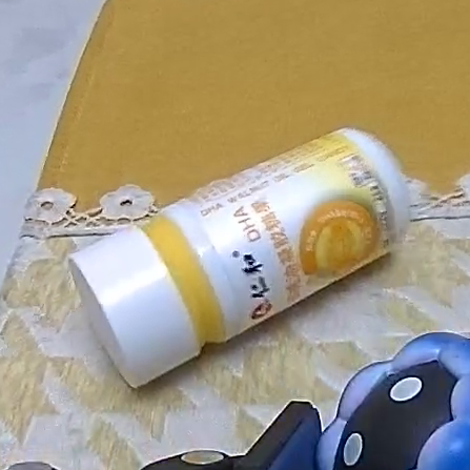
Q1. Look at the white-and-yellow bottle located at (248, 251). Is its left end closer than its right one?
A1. Yes

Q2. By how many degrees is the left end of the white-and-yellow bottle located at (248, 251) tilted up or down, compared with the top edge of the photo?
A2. Down by 28 degrees

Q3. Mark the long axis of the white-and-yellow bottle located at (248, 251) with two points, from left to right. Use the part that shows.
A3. (96, 333) and (402, 171)

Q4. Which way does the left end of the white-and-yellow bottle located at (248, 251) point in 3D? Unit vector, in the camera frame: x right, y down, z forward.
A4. [-0.85, 0.43, -0.30]

